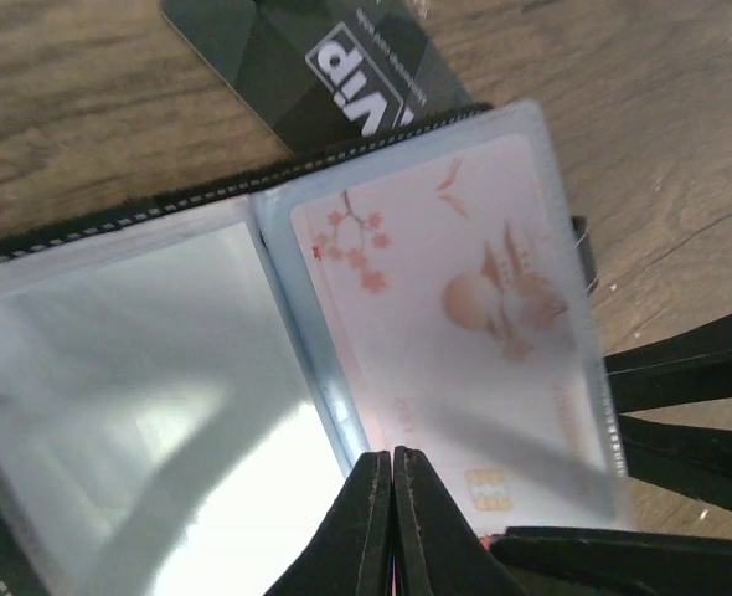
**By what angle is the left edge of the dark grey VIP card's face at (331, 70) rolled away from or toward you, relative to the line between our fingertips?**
29° toward

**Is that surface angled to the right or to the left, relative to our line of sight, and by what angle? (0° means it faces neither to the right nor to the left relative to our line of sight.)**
24° right

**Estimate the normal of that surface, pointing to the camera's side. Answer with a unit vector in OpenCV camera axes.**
[0.44, 0.06, -0.90]

